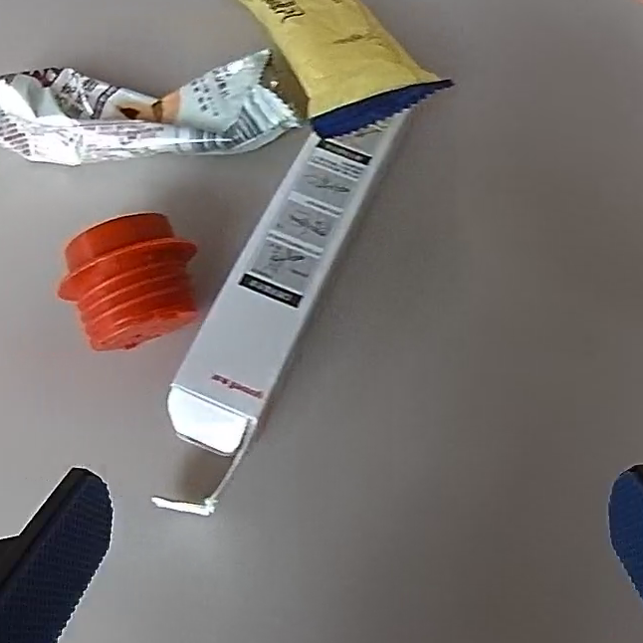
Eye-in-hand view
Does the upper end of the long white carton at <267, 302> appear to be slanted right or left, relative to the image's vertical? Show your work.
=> Ends: upper <376, 97>; lower <167, 509>
Result: Right
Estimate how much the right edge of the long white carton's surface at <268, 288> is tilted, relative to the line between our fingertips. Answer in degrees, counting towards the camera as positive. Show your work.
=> Normal (right, down, forward): (0.06, -0.41, -0.91)
Line between the fingertips: (1.00, 0.01, -0.06)
Result: -6
